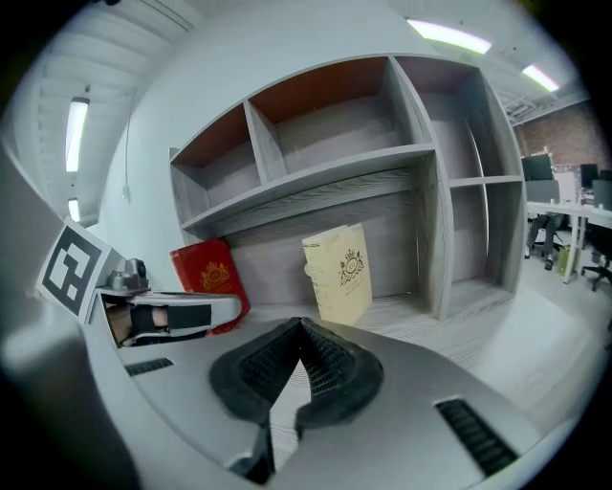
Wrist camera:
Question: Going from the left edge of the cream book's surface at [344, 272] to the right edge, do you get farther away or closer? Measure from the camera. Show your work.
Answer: Normal (right, down, forward): (0.62, 0.01, -0.78)
Result: Farther away

